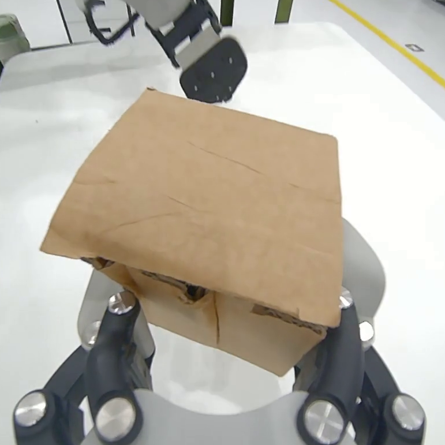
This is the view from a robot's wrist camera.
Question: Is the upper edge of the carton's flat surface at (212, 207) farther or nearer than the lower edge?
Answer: Farther

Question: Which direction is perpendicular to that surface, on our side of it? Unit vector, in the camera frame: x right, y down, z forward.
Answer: x=0.07, y=-0.56, z=-0.83

